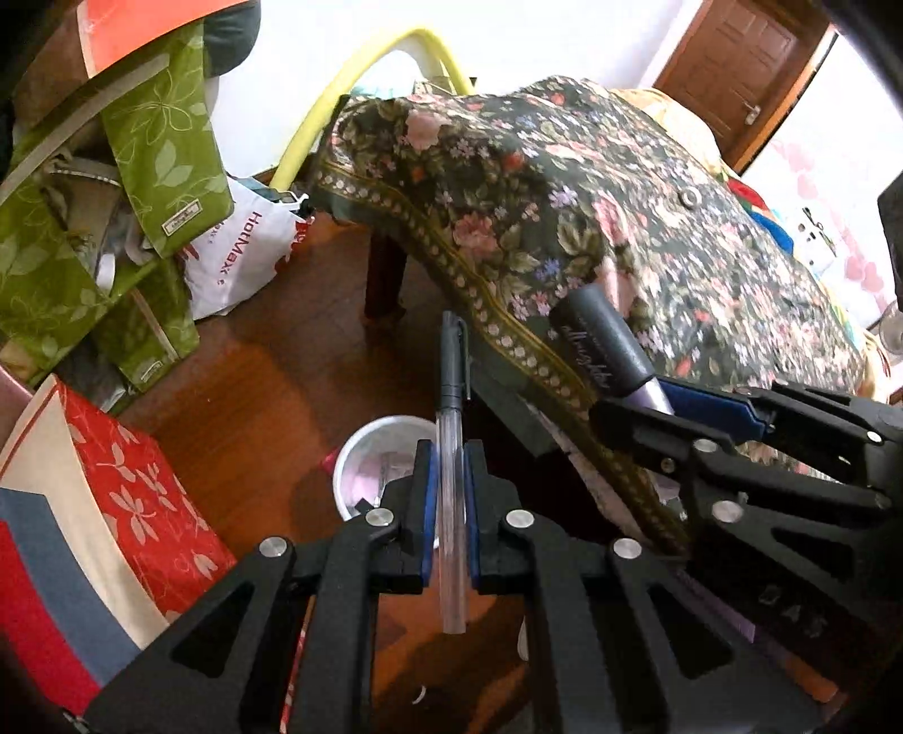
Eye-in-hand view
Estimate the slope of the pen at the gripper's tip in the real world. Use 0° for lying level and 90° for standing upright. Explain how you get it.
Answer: Ends: upper x=450, y=310; lower x=453, y=634
Axis, lower to upper (right, down, forward): [-0.01, -0.89, 0.45]
Up: [0.25, -0.43, -0.87]
Result: 0 deg
